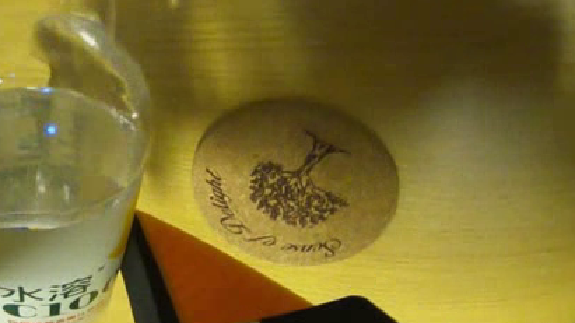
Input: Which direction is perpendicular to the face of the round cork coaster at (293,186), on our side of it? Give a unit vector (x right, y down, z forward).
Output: x=-0.32, y=0.48, z=-0.82
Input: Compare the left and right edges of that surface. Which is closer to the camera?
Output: right
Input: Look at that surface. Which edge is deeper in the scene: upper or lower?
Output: lower
